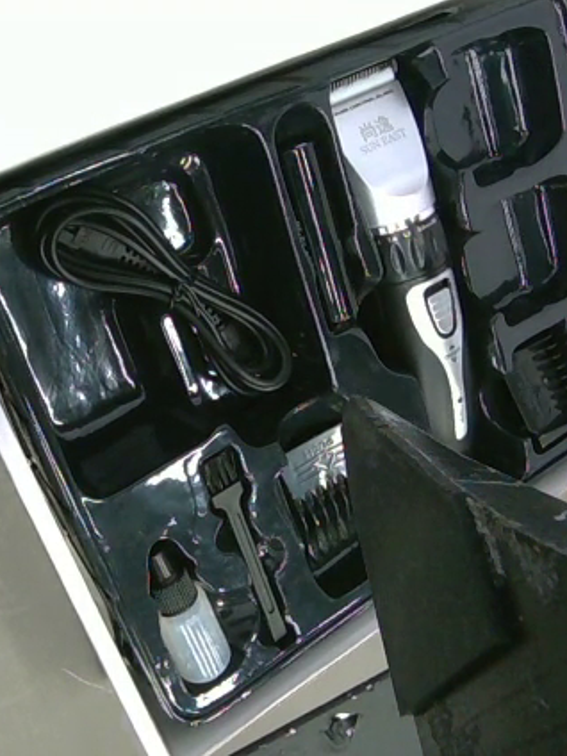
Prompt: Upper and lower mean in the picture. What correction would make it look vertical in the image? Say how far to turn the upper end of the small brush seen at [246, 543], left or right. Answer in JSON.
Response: {"turn": "right", "degrees": 20}

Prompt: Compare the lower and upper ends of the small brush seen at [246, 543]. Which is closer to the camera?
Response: upper

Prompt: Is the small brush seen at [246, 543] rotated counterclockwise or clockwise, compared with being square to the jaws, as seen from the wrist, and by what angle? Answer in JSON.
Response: {"direction": "counterclockwise", "degrees": 23}

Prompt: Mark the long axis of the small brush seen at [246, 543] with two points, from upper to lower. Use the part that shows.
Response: [213, 454] and [282, 639]

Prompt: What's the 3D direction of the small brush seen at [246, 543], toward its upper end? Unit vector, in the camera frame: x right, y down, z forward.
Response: (-0.28, -0.88, -0.37)

